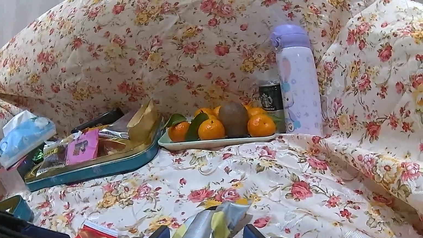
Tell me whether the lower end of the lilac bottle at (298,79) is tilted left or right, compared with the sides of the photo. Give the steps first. Ends: lower (306,136); upper (285,24)
Result: right
